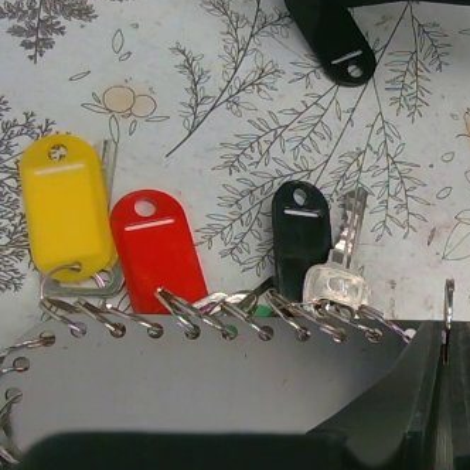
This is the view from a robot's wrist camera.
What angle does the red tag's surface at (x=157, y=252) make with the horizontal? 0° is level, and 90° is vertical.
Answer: 5°
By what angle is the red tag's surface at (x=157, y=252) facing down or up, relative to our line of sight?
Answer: 18° up
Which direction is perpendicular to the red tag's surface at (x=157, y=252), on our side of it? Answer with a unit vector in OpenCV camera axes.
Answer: (0.00, -0.33, -0.94)
